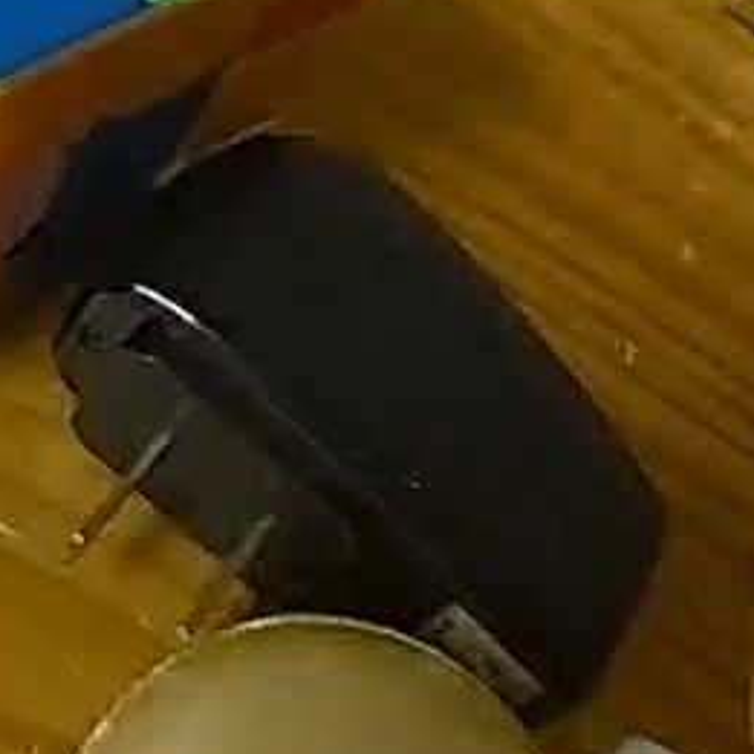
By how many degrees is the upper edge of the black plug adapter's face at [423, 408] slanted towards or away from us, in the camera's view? away by 25 deg
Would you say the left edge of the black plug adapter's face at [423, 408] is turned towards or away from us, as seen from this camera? towards
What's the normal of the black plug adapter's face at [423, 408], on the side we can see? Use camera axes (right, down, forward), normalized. x=0.44, y=-0.39, z=-0.81
